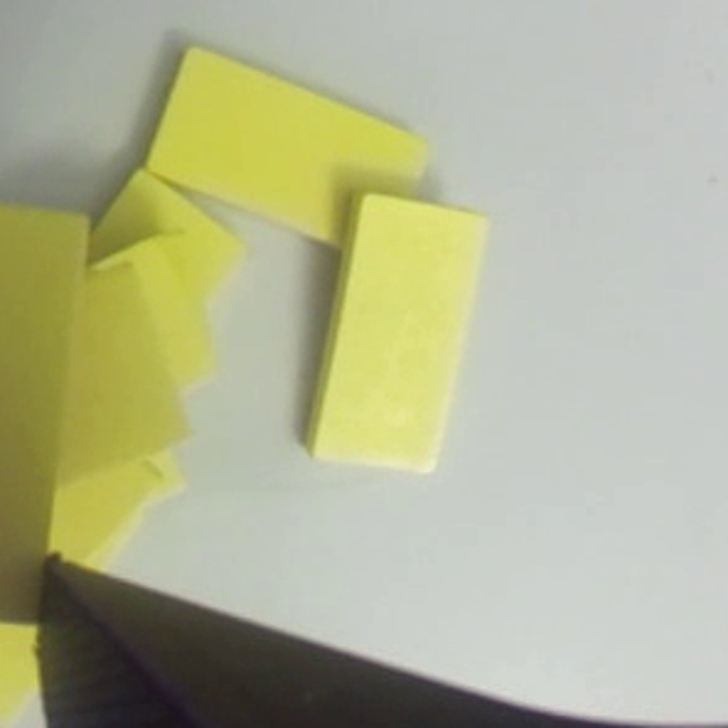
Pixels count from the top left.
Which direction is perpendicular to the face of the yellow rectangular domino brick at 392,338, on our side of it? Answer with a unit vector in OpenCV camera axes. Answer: x=0.29, y=0.17, z=-0.94
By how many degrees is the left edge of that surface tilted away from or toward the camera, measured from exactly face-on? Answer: 18 degrees toward the camera
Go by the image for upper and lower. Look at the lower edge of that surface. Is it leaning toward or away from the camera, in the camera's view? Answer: away from the camera
